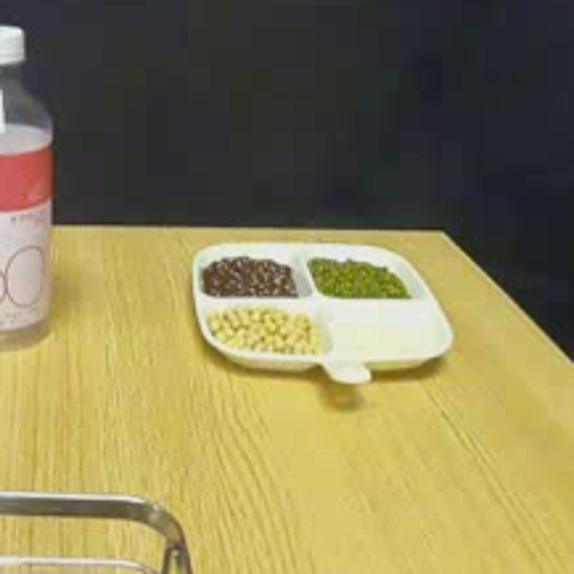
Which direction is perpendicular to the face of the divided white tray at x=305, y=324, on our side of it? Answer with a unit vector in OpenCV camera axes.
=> x=0.07, y=-0.87, z=-0.49
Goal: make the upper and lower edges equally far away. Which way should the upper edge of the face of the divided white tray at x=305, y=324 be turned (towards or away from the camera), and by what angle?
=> turn it towards the camera by 58°
